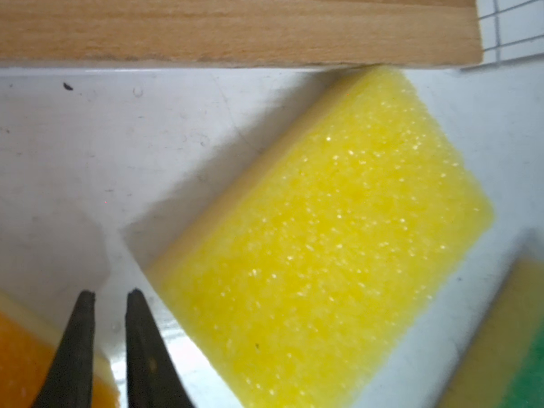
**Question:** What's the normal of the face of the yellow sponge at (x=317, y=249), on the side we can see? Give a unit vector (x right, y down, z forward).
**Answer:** x=0.59, y=0.13, z=-0.80

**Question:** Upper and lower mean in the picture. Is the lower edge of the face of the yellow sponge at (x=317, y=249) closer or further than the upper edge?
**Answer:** Further

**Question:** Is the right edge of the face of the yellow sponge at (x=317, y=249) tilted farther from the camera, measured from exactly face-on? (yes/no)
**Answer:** Yes

